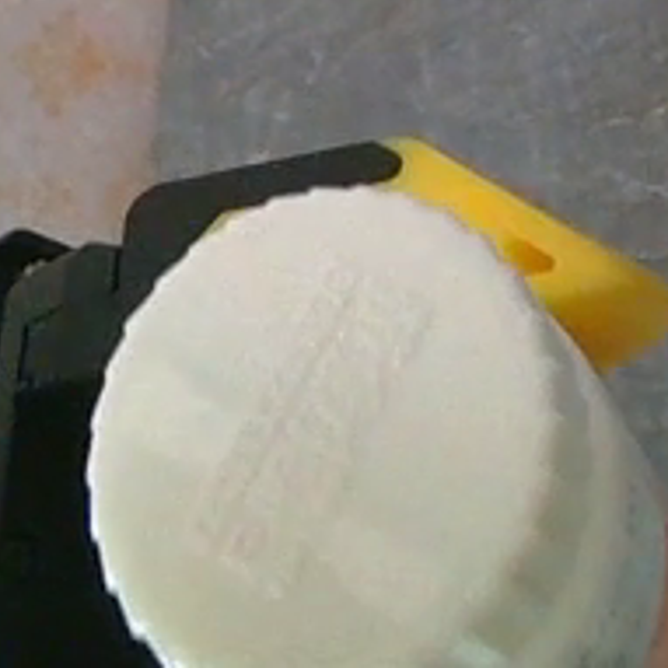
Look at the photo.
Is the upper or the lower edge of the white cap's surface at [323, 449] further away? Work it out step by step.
Normal (right, down, forward): x=-0.20, y=-0.35, z=-0.91
Result: The upper edge.

